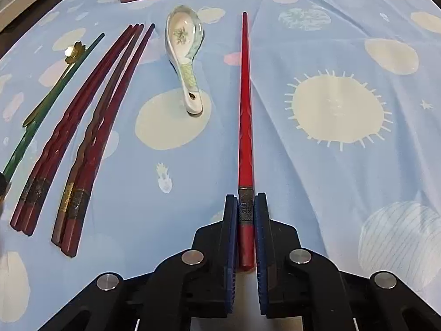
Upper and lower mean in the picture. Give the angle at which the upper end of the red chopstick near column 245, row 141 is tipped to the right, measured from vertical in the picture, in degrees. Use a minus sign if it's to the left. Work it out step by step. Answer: Ends: upper column 244, row 12; lower column 247, row 270
Result: 0
